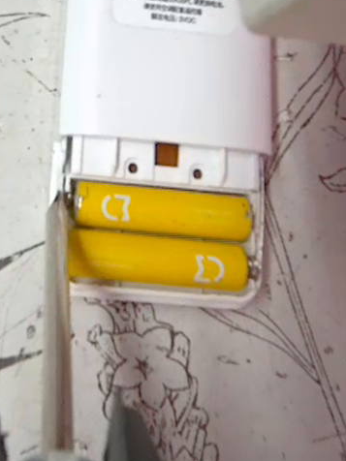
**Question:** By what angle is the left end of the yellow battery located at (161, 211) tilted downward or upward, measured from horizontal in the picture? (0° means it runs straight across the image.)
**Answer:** 5 degrees upward

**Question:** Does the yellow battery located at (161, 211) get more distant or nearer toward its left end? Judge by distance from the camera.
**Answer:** nearer

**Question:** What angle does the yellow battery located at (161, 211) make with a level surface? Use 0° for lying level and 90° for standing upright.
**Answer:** 2 degrees

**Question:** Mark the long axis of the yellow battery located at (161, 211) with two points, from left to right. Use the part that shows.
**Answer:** (73, 204) and (252, 219)

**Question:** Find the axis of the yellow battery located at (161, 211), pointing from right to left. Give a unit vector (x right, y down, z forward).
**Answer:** x=-0.97, y=-0.06, z=-0.24

